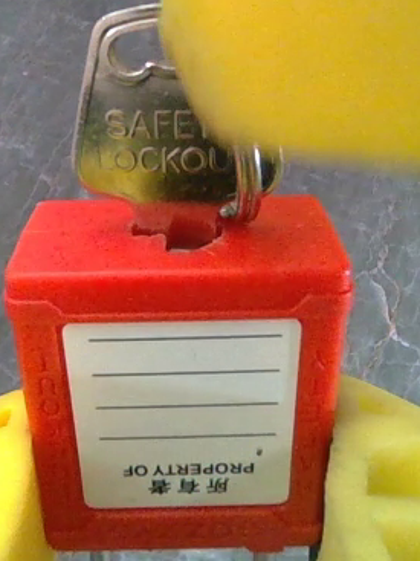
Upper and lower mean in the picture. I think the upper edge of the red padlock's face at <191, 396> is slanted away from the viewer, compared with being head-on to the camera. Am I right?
no
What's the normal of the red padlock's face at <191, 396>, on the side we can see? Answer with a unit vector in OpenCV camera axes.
x=0.03, y=0.47, z=-0.88
